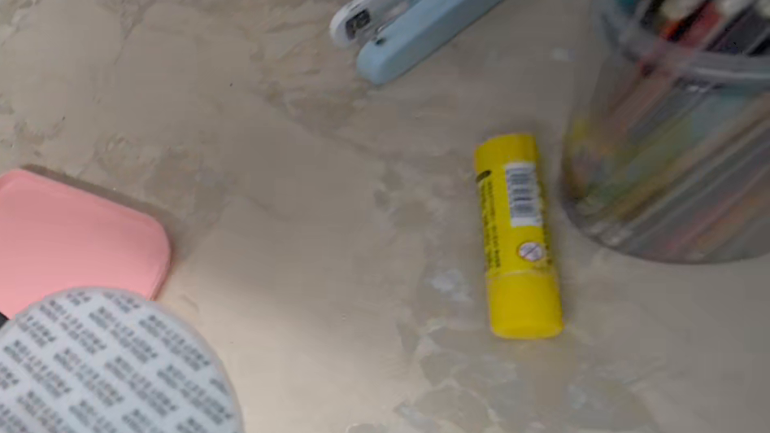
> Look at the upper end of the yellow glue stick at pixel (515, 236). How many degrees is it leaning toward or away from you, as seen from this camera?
19° away
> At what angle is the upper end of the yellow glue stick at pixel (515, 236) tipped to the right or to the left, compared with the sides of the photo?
7° left
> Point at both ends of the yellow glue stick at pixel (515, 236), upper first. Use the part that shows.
(502, 135) and (528, 339)
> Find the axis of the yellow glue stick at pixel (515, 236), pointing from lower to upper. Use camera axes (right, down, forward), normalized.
x=-0.08, y=-0.93, z=0.37
